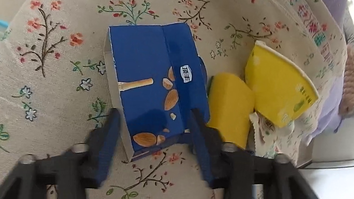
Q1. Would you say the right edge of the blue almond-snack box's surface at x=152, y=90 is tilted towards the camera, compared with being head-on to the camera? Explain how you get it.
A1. Normal (right, down, forward): x=0.45, y=-0.01, z=-0.89
Result: no

